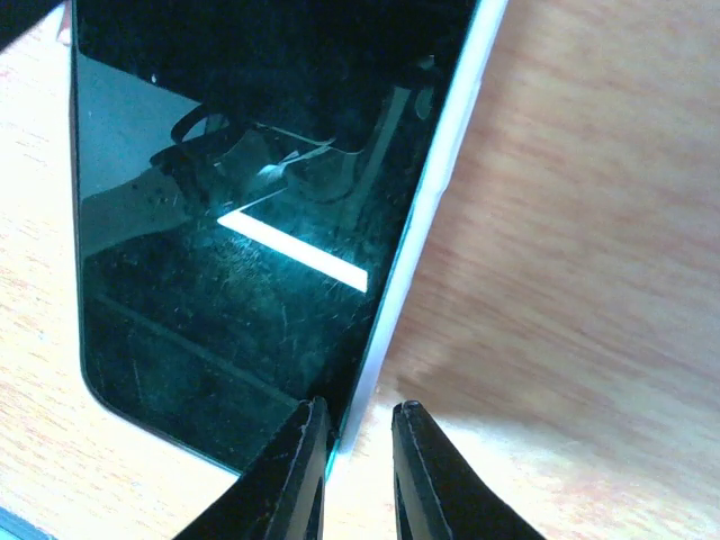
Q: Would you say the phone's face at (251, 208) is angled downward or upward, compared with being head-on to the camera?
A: Downward
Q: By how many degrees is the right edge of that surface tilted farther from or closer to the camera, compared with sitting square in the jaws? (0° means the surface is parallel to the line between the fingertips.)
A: 13° closer to the camera
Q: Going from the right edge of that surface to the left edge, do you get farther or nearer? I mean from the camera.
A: Farther
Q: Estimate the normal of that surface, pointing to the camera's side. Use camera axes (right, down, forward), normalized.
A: [-0.23, 0.34, -0.91]
